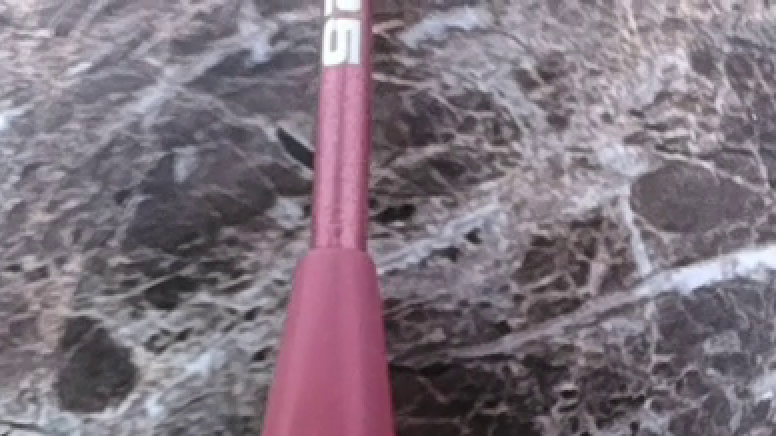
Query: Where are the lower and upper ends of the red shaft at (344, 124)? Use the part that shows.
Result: (341, 248) and (347, 0)
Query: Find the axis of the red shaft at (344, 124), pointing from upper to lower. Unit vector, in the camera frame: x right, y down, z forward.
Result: x=-0.01, y=0.89, z=-0.45
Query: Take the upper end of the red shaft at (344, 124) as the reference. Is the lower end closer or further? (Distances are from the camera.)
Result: Closer.
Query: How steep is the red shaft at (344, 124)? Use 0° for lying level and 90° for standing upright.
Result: 9 degrees.
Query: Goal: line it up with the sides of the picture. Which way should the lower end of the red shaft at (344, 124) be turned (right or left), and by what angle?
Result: Turn it 1 degree right.
